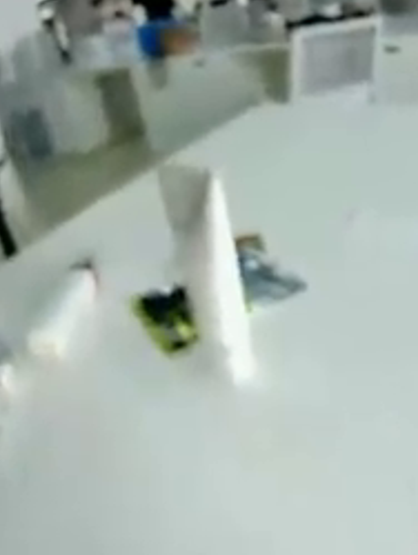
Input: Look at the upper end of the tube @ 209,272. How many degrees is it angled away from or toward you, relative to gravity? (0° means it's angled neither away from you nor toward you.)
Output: 2 degrees away from me
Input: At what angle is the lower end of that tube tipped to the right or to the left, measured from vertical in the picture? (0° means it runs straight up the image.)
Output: 12 degrees to the right
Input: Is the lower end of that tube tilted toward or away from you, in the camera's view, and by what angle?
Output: 32 degrees away from me
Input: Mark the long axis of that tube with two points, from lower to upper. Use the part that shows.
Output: 233,385 and 184,159
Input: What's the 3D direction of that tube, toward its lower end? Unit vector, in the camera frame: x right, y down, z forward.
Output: x=0.19, y=0.84, z=0.50
